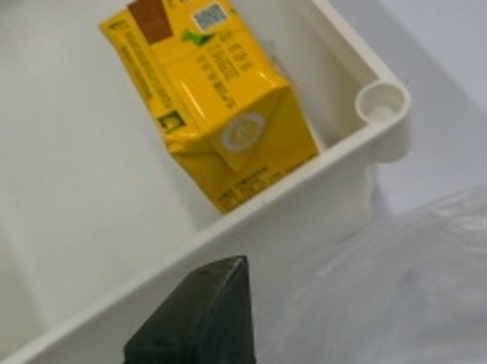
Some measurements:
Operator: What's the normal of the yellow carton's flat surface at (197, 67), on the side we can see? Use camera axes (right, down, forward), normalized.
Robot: (-0.35, -0.46, -0.82)
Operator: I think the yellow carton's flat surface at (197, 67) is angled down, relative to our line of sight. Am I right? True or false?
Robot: false
